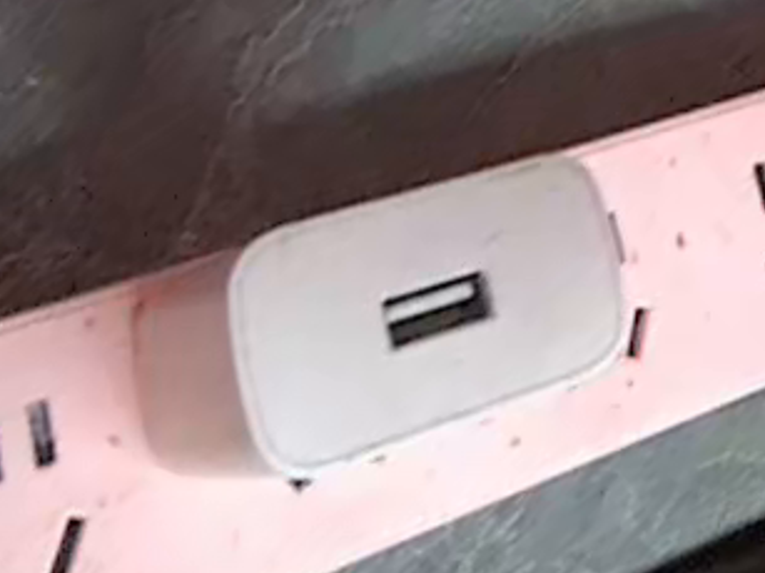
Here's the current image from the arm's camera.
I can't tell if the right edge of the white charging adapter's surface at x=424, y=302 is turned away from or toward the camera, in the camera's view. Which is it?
Away from the camera.
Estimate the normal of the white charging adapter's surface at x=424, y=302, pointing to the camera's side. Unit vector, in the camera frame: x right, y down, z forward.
[0.28, -0.06, -0.96]
